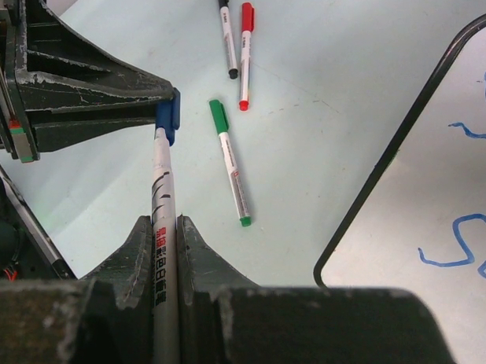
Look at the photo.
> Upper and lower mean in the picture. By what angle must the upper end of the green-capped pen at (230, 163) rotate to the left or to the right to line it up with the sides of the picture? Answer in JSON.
{"turn": "right", "degrees": 14}
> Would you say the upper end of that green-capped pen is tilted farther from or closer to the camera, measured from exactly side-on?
Farther
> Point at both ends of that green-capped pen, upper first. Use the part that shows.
(215, 99) and (246, 226)
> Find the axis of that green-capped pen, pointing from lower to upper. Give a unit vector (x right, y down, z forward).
[-0.23, -0.91, 0.34]
